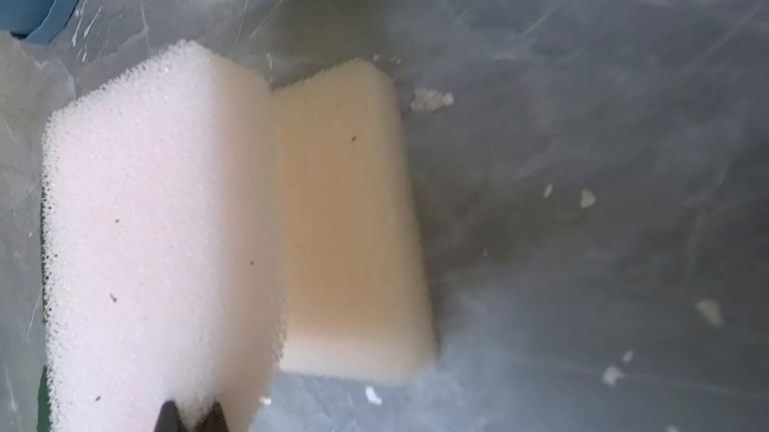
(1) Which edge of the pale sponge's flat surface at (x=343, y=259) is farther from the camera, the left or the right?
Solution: Left
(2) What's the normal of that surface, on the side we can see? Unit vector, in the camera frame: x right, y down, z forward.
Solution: (-0.26, -0.06, -0.97)
